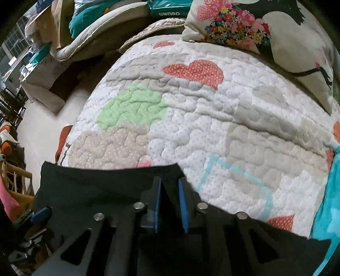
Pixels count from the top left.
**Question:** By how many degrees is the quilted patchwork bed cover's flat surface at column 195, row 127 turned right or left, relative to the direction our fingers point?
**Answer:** 10 degrees left

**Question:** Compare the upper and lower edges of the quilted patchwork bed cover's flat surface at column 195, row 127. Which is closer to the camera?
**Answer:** Lower

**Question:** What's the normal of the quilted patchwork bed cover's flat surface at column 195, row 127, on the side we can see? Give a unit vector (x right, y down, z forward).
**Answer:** x=-0.13, y=-0.35, z=-0.93

